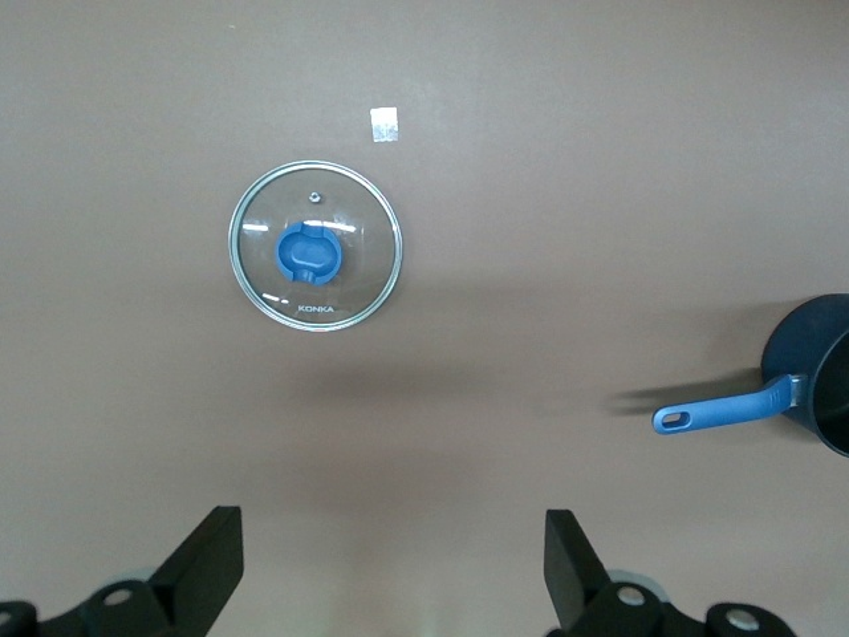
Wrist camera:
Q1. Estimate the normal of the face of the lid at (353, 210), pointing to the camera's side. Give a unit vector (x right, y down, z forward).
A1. (0.06, 0.25, -0.97)

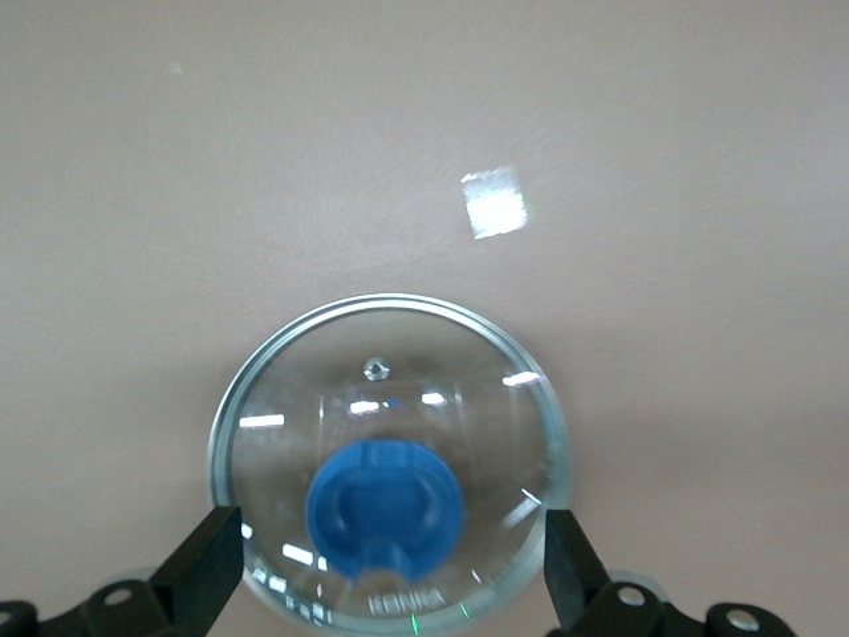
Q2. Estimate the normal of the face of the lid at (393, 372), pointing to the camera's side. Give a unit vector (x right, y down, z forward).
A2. (0.04, 0.05, -1.00)

